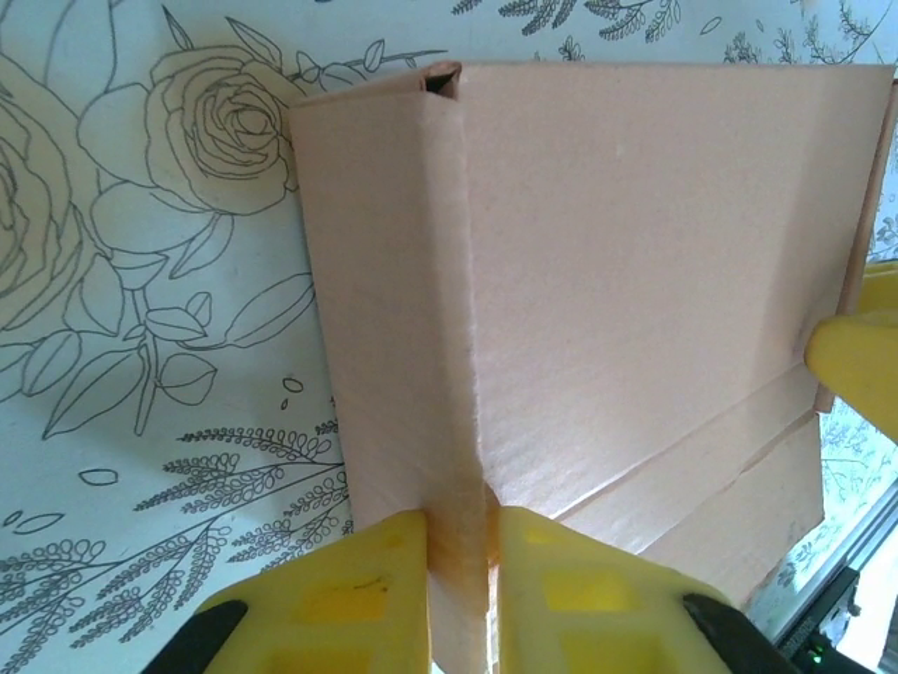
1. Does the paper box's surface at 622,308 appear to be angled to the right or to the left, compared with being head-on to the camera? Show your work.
Normal (right, down, forward): x=0.60, y=0.26, z=-0.76
Result: Right
